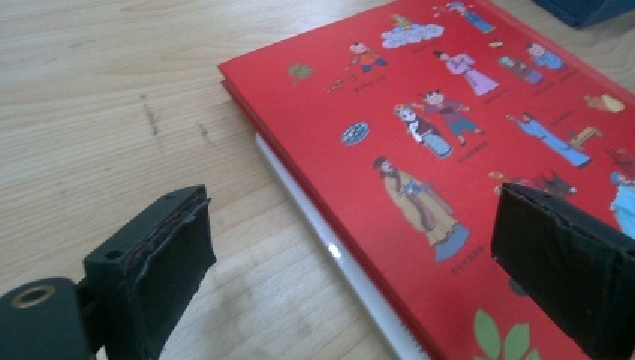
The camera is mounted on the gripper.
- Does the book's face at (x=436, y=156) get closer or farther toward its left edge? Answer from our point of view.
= closer
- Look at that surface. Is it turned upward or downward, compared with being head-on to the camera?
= upward
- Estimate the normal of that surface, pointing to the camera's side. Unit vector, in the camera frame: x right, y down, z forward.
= [0.08, -0.51, -0.86]
